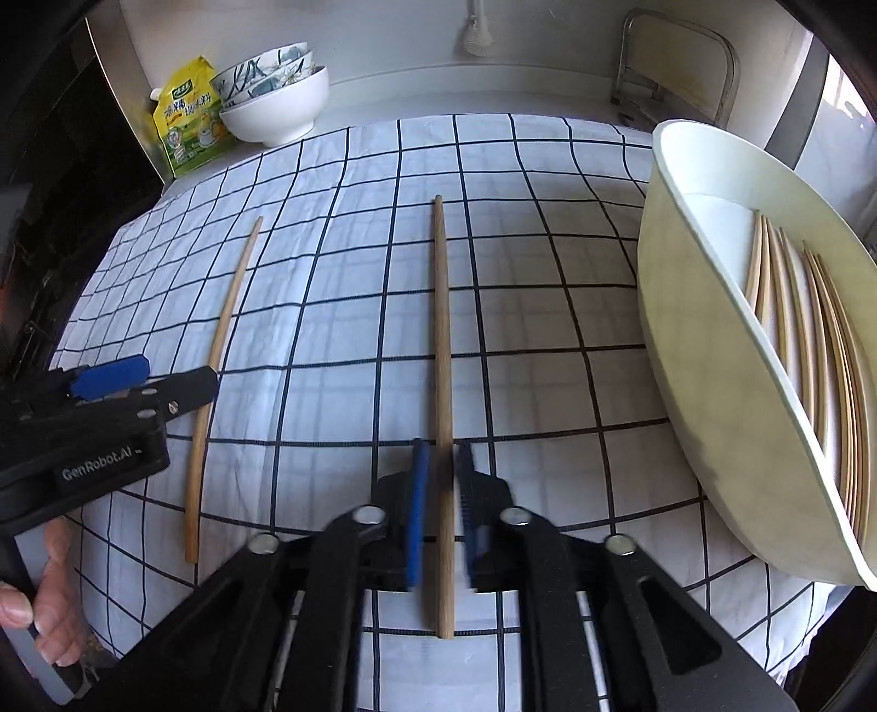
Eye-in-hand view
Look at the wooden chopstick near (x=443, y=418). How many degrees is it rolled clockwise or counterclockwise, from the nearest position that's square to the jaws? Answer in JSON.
{"direction": "CCW", "degrees": 1}
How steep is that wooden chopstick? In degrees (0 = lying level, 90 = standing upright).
0 deg.
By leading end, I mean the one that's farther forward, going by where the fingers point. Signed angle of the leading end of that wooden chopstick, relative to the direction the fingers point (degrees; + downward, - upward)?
-48
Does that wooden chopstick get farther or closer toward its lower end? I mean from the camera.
Closer.
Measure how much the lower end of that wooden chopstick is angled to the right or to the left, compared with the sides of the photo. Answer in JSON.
{"direction": "right", "degrees": 1}
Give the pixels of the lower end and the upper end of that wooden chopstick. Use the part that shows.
(x=447, y=638) and (x=439, y=196)
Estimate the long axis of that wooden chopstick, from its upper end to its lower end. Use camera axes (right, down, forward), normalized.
(0.01, 0.87, -0.49)
